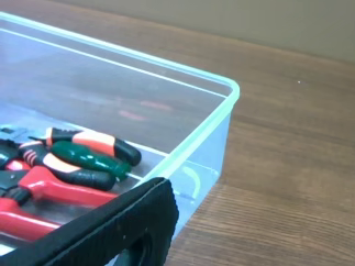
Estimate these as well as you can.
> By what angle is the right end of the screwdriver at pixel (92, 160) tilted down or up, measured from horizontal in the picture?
19° down
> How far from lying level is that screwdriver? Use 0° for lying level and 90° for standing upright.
0°
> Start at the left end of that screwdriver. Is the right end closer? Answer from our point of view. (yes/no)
yes
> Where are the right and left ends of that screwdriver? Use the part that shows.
(128, 172) and (52, 146)
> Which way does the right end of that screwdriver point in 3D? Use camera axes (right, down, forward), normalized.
[0.83, 0.32, -0.45]
